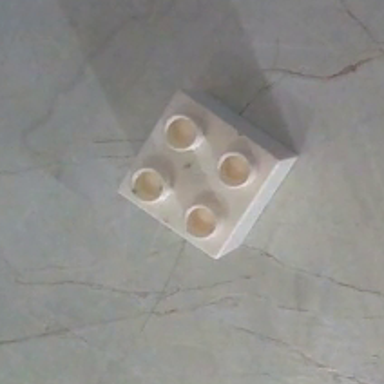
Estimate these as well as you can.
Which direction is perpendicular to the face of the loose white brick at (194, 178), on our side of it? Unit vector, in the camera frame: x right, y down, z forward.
(-0.37, 0.09, -0.92)
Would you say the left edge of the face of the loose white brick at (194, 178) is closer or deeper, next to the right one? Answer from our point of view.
deeper
